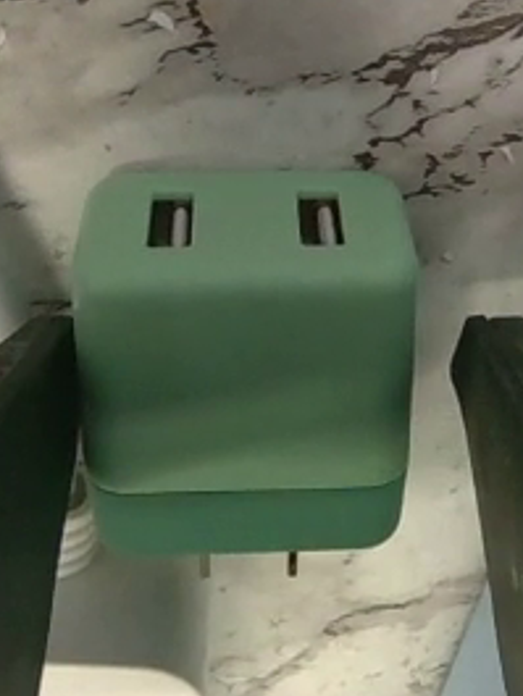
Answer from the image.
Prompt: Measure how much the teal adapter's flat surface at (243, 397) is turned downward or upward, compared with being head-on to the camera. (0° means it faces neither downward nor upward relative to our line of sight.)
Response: down by 35°

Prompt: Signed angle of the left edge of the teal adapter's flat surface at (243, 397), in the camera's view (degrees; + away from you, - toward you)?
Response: 1

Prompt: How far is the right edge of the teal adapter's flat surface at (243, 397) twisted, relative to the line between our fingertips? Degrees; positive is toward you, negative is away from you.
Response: -2

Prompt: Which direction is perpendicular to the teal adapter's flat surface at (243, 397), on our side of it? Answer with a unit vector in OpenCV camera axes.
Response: [0.00, 0.54, -0.84]

